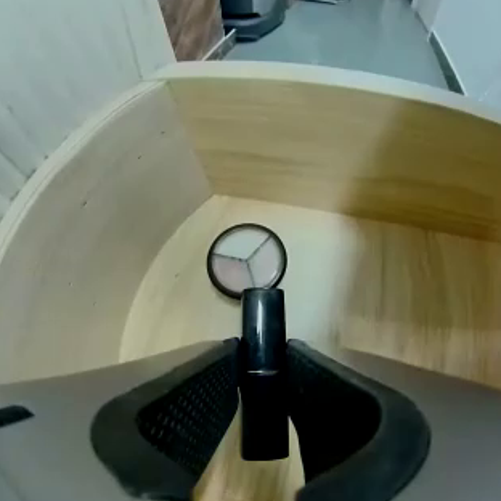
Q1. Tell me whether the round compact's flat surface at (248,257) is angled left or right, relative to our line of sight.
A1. Left.

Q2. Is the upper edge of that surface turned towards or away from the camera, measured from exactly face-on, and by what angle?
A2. Away by 16 deg.

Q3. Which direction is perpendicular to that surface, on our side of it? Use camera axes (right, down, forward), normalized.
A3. x=-0.14, y=-0.31, z=-0.94

